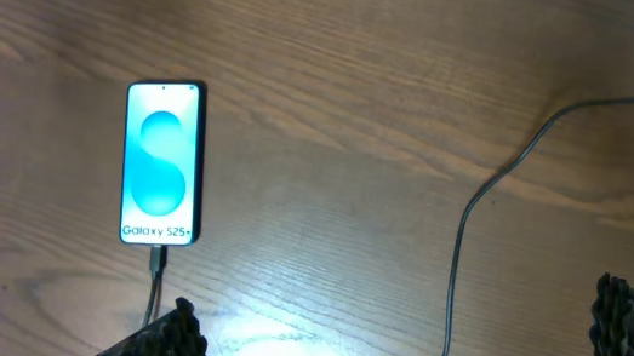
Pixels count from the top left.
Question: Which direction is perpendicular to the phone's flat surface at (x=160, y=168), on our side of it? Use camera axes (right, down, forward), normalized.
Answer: (-0.22, -0.06, -0.97)

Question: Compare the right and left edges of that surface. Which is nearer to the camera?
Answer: Right

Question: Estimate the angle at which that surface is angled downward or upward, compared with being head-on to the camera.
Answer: 5° up

